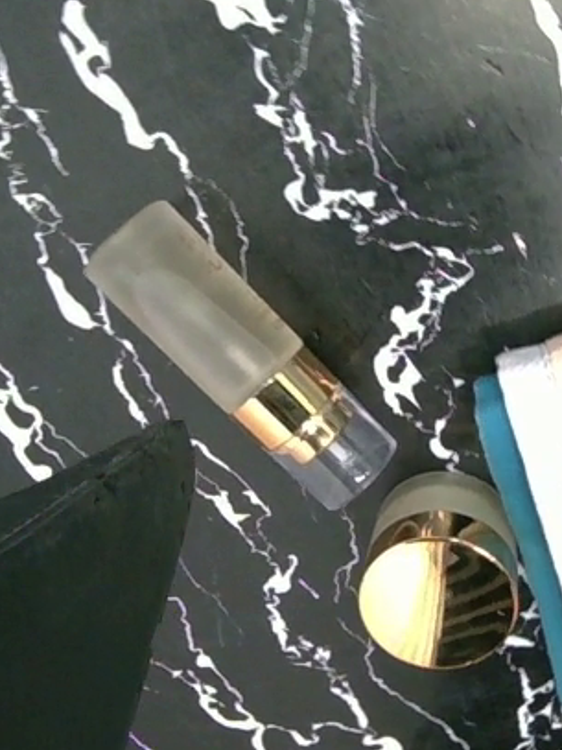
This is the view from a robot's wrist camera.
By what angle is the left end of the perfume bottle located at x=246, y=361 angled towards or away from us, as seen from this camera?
3 degrees towards.
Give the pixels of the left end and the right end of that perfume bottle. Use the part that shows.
x=115, y=232 and x=370, y=482
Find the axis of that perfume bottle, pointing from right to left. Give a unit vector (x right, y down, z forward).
(-0.70, -0.70, -0.10)
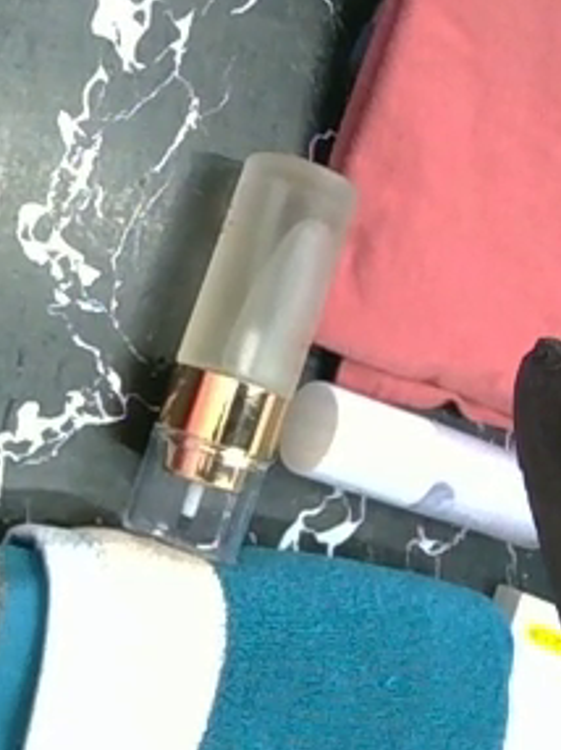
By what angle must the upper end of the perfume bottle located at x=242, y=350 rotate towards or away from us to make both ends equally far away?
Turn it 2 degrees towards us.
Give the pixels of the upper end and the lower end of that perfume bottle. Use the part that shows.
x=302, y=159 and x=181, y=548
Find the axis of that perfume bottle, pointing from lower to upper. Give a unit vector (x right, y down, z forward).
(0.30, -0.95, 0.03)
